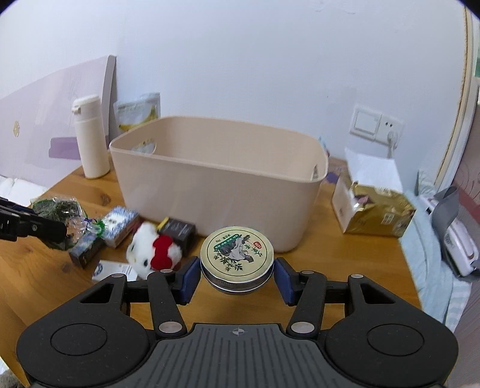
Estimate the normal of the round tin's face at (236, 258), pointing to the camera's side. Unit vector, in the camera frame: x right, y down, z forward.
(0.04, -0.80, -0.60)
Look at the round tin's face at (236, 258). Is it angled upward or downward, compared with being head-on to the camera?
Upward
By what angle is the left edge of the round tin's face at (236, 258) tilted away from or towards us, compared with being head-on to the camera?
Towards us by 2 deg
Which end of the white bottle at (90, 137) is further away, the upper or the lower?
The lower end
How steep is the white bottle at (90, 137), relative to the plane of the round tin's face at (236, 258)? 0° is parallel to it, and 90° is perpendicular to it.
85 deg
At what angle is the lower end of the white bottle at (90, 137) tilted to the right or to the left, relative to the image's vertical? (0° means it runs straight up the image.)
To the right by 9 deg
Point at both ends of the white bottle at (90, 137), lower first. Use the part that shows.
(98, 177) and (85, 96)
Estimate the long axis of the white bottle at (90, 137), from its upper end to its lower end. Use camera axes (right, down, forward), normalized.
(-0.10, 0.83, 0.55)
